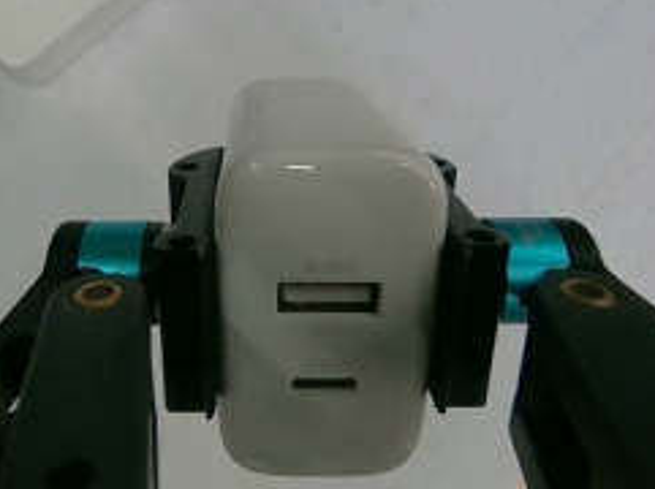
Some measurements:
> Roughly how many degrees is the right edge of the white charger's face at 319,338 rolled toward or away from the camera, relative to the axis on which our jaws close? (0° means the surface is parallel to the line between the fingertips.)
0 deg
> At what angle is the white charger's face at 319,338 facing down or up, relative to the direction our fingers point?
1 deg up
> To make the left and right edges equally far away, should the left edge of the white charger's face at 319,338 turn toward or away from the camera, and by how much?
turn it 8 deg away from the camera
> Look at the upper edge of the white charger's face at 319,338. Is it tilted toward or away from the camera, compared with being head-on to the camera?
toward the camera
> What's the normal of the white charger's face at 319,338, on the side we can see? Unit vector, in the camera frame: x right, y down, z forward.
(0.13, 0.43, -0.90)
